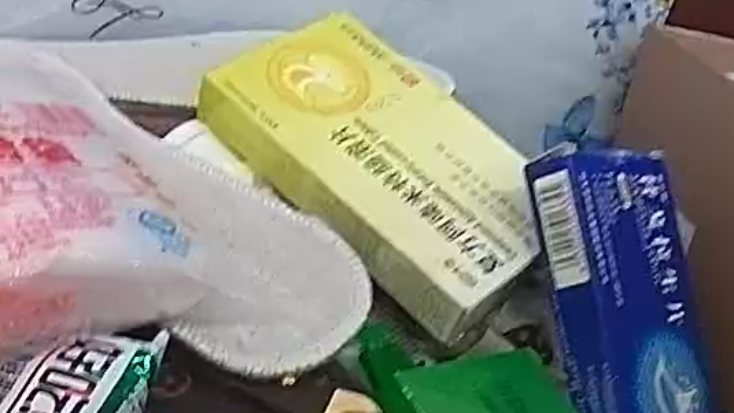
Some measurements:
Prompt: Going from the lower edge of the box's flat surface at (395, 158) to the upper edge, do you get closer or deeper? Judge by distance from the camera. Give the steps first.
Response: Normal (right, down, forward): (0.23, -0.64, -0.73)
Result: Deeper

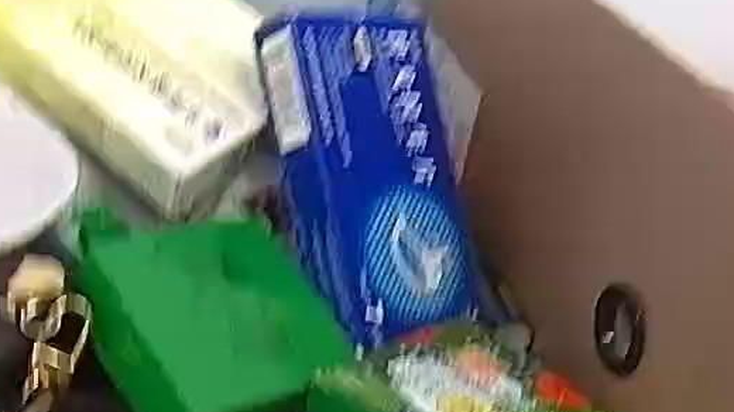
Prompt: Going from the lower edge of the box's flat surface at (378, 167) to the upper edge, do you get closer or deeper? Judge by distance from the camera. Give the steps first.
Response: Normal (right, down, forward): (0.64, -0.24, -0.73)
Result: Deeper

